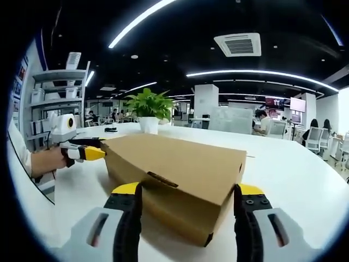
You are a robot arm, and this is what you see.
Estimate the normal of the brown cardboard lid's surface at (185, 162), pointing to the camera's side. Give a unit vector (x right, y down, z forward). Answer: [0.00, -0.98, -0.17]
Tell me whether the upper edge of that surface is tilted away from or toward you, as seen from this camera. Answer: away
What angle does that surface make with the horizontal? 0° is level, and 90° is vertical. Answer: 1°
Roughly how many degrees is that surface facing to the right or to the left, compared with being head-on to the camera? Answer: right by 3°
